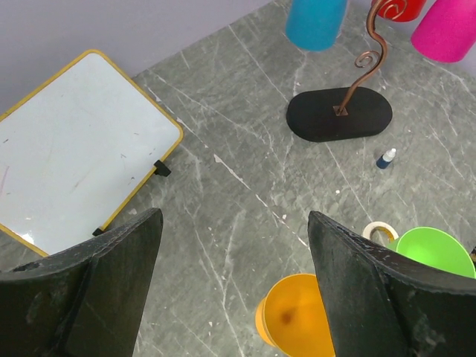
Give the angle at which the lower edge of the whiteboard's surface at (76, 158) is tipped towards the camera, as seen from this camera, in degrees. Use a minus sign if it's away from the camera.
11
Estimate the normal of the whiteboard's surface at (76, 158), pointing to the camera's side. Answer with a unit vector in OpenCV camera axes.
[0.50, -0.13, -0.85]
